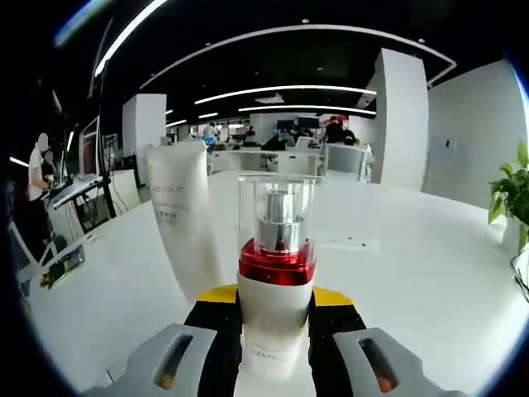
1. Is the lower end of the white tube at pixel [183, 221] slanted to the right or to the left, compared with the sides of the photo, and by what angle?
right by 14°
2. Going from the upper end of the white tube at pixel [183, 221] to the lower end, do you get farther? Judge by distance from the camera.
yes
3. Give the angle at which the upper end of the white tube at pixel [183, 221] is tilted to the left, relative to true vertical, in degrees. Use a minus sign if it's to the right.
1
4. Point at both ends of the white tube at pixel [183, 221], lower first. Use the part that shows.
[207, 297] and [170, 143]
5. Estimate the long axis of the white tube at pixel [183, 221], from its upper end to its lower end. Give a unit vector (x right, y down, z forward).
[0.09, 0.97, 0.23]
